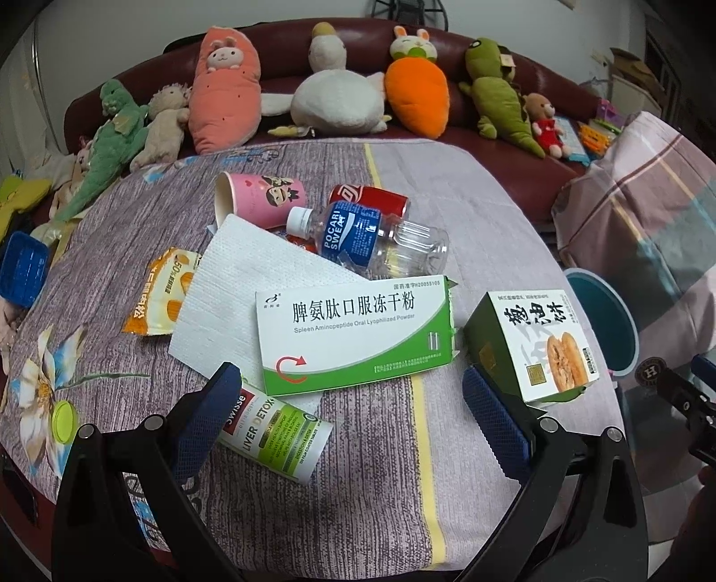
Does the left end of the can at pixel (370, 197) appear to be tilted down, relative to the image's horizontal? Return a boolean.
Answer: False
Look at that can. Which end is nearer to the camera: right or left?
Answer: Right.
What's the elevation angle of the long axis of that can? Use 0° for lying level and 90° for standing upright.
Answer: 1°.
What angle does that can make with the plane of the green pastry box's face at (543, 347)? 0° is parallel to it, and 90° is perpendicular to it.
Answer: 1°.
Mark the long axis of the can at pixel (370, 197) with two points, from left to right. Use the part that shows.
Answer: (331, 188) and (409, 208)
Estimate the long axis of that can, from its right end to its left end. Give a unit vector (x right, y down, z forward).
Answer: [-0.93, -0.32, 0.19]
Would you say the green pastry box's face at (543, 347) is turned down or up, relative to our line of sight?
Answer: Up.
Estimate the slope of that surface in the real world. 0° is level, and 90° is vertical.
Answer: 0°.
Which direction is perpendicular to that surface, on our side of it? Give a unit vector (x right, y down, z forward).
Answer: [0.04, -0.62, -0.78]
